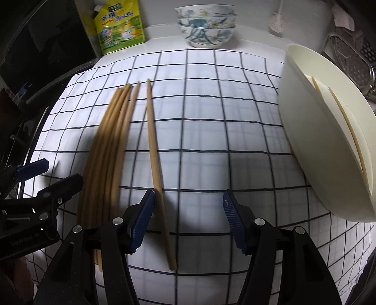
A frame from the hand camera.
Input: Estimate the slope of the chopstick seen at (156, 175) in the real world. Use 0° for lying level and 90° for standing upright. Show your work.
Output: Ends: lower (173, 270); upper (149, 78)
Axis, upper to lower (right, down, forward): [0.19, 0.88, -0.43]
Up: [-0.03, -0.43, -0.90]
Result: 0 degrees.
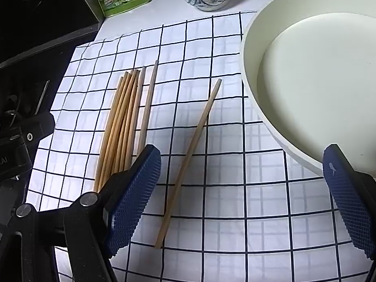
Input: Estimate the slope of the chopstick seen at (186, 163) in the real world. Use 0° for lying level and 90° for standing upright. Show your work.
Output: Ends: upper (219, 78); lower (155, 248)
Axis, lower to upper (right, down, forward): [0.36, -0.89, 0.27]
Up: [-0.34, -0.40, -0.85]
Result: 0 degrees.
